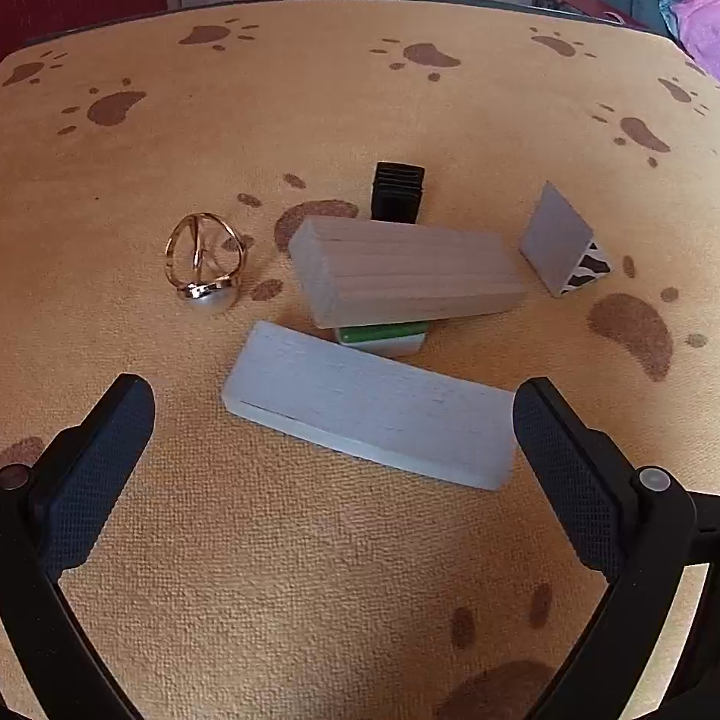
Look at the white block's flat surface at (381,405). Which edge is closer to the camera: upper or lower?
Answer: The lower edge.
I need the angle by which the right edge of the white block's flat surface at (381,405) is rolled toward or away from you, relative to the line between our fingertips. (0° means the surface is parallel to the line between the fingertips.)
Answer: 0 degrees.
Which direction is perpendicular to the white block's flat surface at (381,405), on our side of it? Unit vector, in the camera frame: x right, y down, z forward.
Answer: (0.07, -0.42, -0.90)
